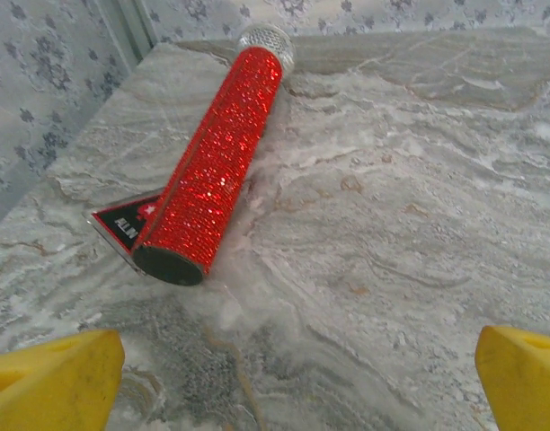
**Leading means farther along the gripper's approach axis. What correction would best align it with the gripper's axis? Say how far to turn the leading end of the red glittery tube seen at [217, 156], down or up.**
turn it 27° down

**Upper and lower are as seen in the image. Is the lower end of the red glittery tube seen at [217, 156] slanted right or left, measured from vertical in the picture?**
left

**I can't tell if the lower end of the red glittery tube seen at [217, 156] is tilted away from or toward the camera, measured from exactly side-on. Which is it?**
toward

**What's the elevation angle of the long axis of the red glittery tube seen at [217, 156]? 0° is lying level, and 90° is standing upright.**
2°

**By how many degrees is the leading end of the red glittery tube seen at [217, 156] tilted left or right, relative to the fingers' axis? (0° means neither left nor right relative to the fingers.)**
12° right

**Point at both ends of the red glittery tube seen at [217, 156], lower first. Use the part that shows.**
[162, 280] and [276, 28]

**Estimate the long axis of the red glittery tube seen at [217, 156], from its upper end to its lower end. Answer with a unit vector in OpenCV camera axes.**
[-0.21, 0.79, -0.58]

